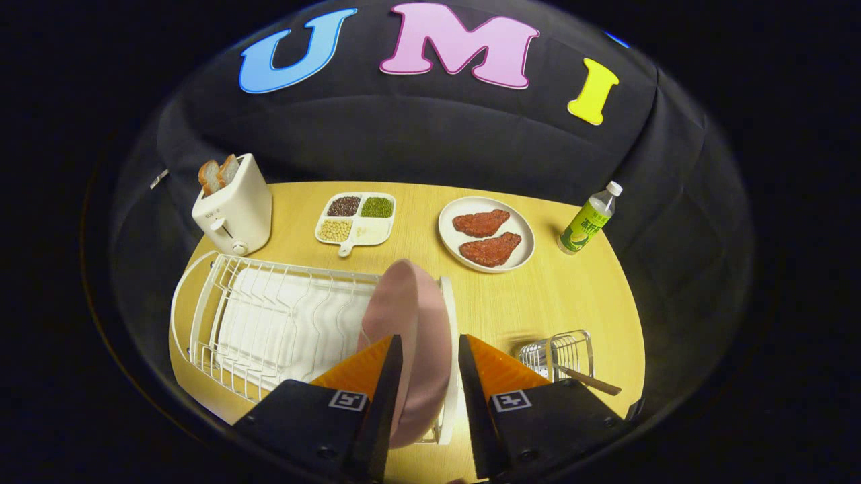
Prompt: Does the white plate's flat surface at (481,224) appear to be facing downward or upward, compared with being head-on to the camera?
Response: up

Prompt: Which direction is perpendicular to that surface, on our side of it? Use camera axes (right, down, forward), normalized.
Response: [0.06, -0.59, -0.80]

